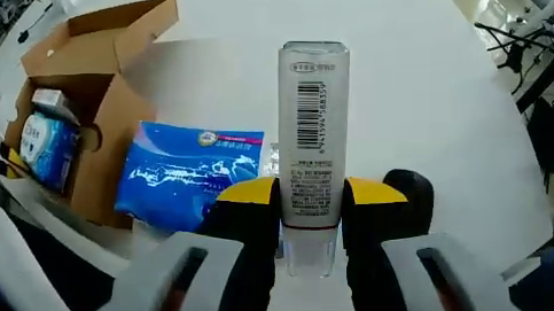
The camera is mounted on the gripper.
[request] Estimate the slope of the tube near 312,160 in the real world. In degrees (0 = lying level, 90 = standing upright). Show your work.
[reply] Ends: lower 307,276; upper 315,41
Axis, upper to lower (right, down, forward): (0.01, 0.90, 0.43)
Up: (-0.13, -0.34, -0.93)
Result: 45 deg
